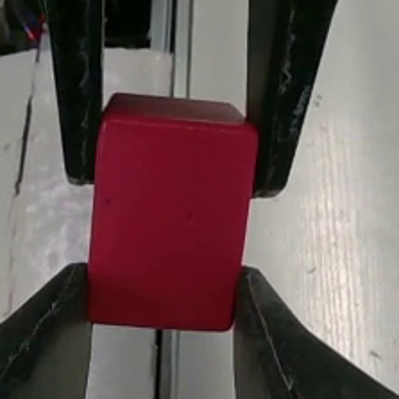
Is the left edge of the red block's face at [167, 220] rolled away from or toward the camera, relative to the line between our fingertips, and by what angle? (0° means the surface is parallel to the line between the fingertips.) Toward by 2 degrees.
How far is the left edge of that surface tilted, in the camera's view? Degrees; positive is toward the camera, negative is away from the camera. 0
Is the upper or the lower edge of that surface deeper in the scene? Lower.
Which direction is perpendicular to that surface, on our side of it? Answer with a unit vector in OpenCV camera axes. (0.04, 0.23, -0.97)
